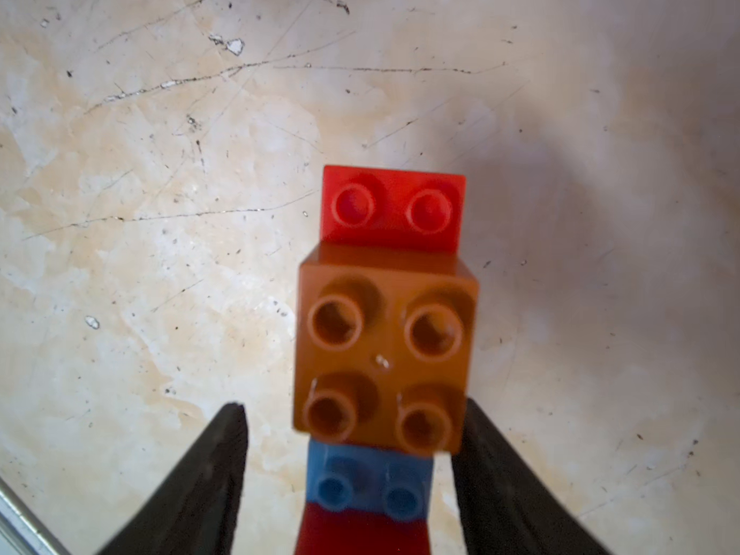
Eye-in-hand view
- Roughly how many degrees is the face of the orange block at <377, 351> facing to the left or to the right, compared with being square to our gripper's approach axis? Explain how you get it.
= Normal (right, down, forward): x=-0.02, y=0.26, z=-0.97
Fingers: x=-0.06, y=-0.55, z=0.83
Result: 6° to the left
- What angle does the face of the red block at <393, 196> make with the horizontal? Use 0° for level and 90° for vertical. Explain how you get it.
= Normal (right, down, forward): x=0.03, y=0.20, z=-0.98
Up: x=-0.03, y=0.26, z=-0.97
Result: 5°
